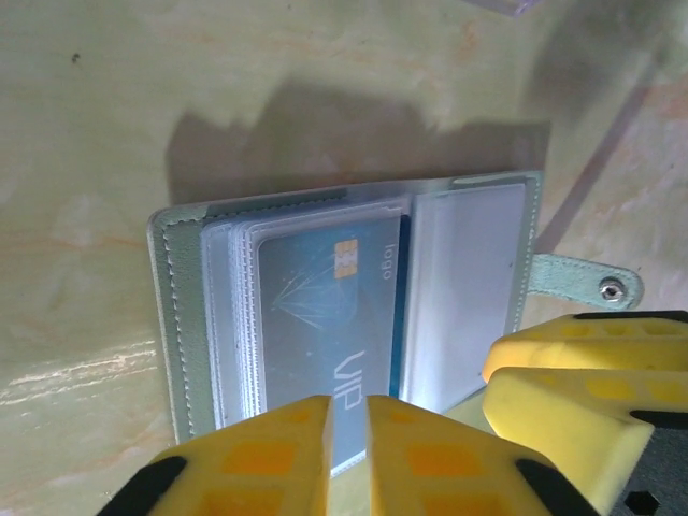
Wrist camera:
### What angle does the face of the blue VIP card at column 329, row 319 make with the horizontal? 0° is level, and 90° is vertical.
2 degrees

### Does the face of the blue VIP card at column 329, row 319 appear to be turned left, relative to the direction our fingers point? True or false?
false

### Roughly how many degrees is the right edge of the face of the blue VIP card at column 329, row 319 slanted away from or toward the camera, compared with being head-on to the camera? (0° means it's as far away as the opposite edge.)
away by 38 degrees

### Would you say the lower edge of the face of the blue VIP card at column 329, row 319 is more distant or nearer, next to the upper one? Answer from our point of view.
more distant

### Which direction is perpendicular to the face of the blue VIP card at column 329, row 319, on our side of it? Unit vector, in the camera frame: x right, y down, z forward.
x=0.60, y=0.27, z=-0.75

